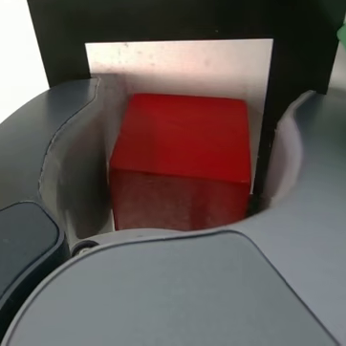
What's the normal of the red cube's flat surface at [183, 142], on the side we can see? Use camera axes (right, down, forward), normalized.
(0.01, -0.66, -0.75)

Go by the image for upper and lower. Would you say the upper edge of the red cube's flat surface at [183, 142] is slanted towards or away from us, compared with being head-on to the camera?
away

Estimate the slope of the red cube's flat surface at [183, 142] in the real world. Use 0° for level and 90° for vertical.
87 deg

